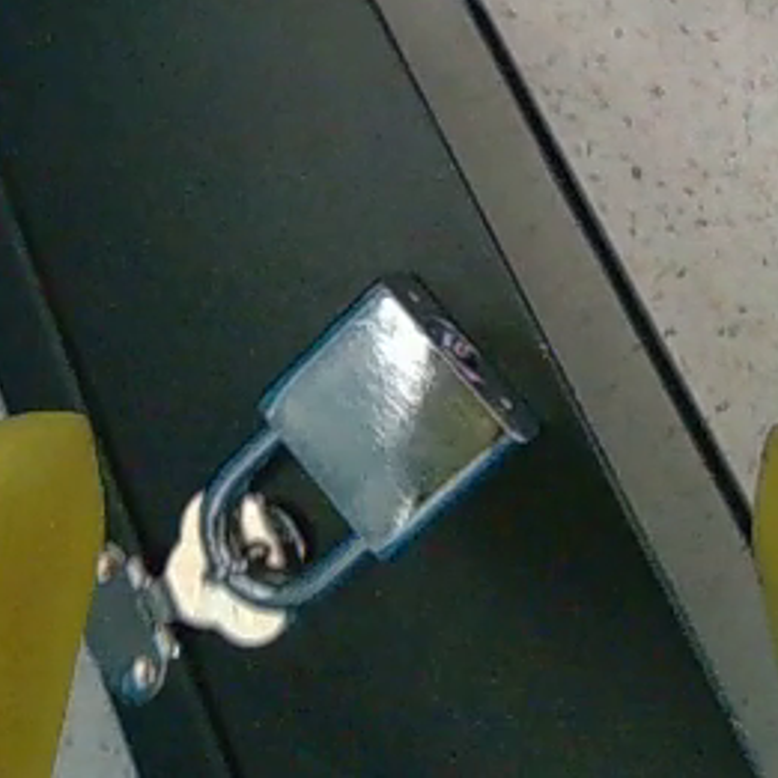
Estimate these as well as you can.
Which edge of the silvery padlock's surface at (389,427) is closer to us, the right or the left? the right edge
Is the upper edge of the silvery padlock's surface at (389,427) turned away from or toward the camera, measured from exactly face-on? toward the camera
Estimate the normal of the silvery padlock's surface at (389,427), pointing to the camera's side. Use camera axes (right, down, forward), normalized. x=-0.31, y=0.11, z=-0.94
